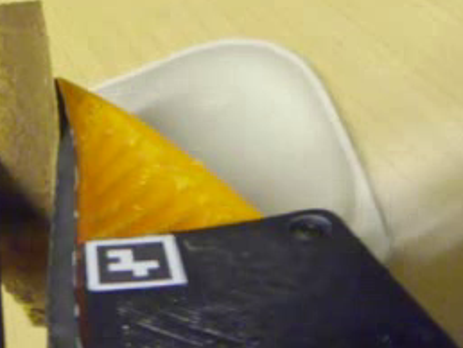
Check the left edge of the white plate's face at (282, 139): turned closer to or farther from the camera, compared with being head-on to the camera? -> Farther from the camera.
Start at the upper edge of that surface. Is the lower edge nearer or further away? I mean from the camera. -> Nearer.
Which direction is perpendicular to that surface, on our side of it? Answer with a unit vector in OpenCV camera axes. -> x=-0.33, y=-0.19, z=-0.93
